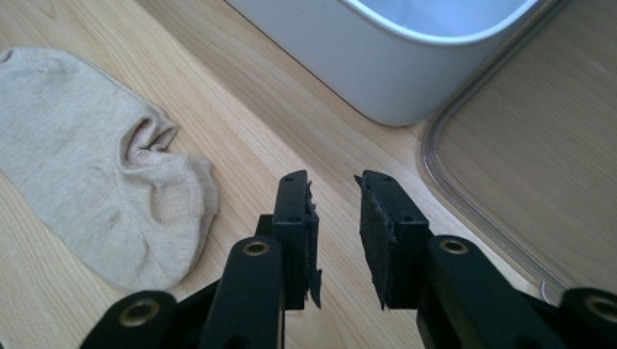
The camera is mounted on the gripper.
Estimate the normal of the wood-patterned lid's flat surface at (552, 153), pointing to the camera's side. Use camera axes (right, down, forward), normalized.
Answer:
x=-0.03, y=-0.31, z=-0.95
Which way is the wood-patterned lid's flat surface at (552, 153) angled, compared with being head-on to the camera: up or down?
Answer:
up
